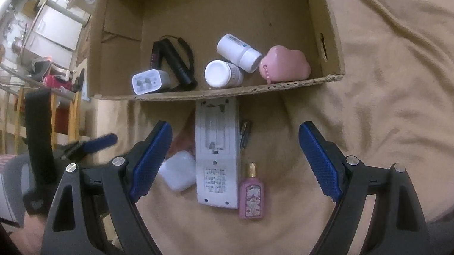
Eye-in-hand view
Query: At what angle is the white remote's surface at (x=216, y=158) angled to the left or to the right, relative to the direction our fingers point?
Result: 20 deg left
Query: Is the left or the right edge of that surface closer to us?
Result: right
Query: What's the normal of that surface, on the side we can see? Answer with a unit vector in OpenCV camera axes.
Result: x=-0.35, y=0.00, z=-0.94
